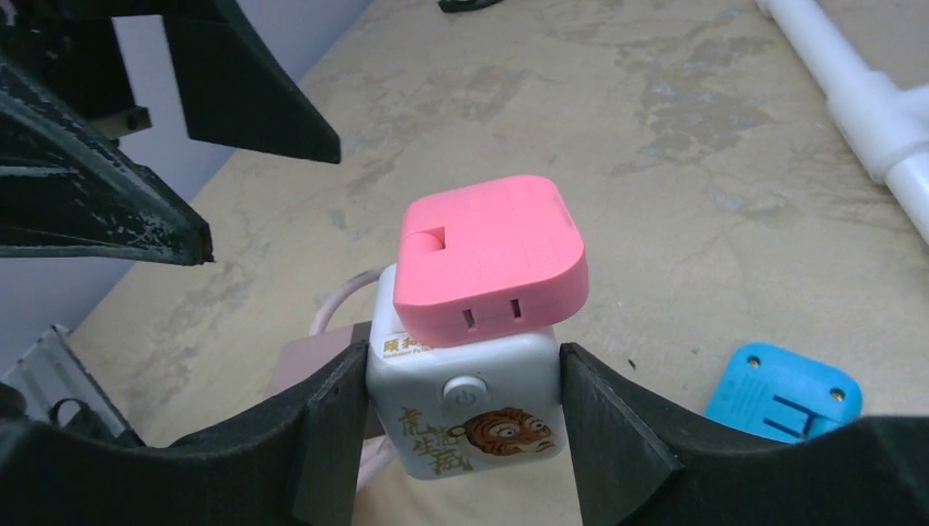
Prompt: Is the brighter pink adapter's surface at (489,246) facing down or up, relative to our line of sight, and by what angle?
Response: 53 deg up

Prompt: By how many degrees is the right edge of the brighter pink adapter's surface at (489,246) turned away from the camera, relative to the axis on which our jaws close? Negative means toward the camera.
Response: -13

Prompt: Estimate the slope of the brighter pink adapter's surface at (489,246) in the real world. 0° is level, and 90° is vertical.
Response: 17 deg

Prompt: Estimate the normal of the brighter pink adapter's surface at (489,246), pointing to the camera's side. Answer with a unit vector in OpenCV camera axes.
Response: x=-0.24, y=-0.76, z=-0.60

